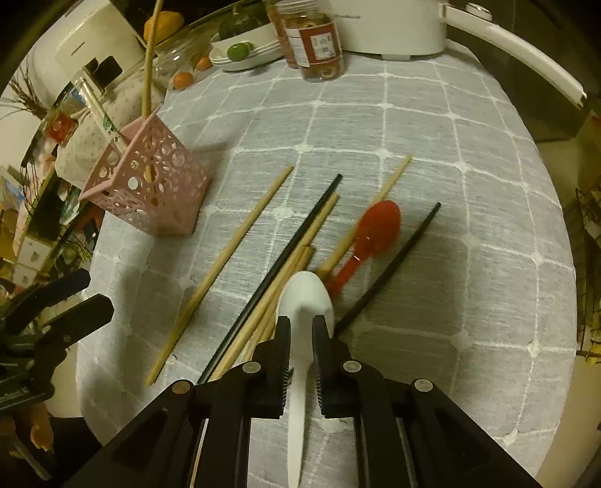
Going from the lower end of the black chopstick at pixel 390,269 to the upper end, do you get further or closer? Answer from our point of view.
Further
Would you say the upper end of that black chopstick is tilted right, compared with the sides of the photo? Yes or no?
Yes
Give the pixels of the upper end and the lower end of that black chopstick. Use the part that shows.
440,202 and 335,333
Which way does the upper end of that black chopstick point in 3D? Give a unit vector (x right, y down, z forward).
x=0.68, y=-0.73, z=0.10
